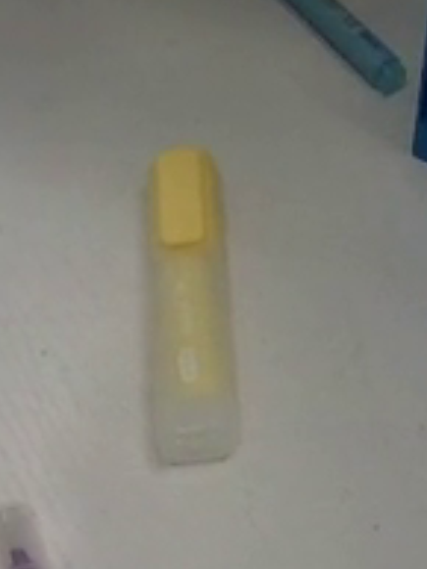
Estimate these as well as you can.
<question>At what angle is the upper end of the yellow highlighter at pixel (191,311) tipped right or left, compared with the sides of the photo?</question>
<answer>left by 3°</answer>
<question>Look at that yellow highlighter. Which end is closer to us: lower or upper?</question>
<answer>lower</answer>
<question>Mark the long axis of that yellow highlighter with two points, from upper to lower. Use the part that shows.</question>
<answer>(184,150) and (197,462)</answer>
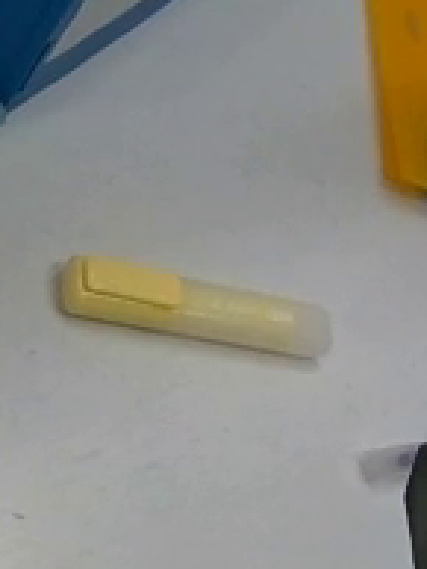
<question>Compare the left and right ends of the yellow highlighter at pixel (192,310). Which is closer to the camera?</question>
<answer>left</answer>
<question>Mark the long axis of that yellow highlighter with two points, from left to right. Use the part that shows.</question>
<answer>(54,281) and (331,340)</answer>
